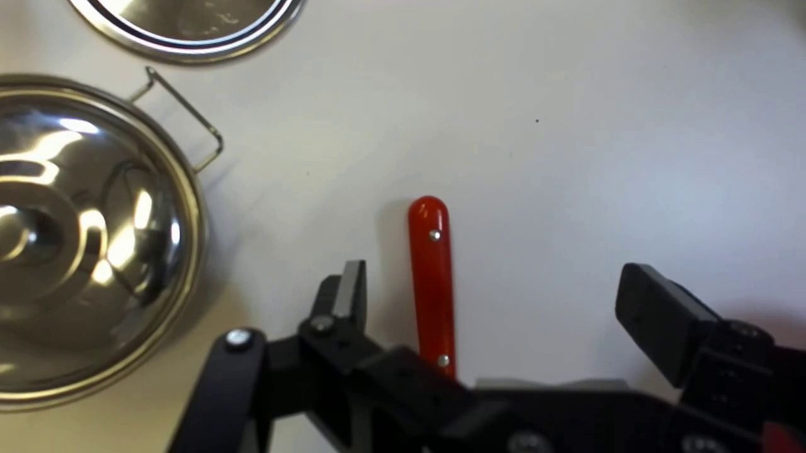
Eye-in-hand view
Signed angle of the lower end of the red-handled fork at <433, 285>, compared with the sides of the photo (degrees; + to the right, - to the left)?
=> 4
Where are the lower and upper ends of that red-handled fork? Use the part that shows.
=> <440, 380> and <426, 195>
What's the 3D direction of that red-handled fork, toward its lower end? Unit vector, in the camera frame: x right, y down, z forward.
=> [0.08, 1.00, 0.03]
